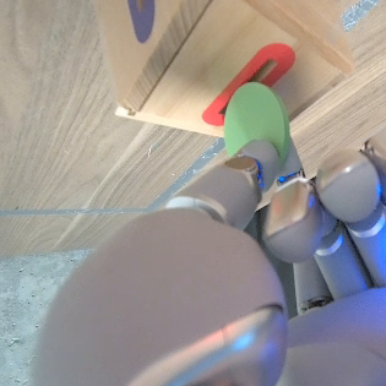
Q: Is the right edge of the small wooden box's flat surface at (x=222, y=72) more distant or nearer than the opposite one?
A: more distant
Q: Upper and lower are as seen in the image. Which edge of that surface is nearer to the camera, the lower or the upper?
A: upper
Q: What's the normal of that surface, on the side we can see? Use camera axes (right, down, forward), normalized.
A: x=0.19, y=0.91, z=-0.38
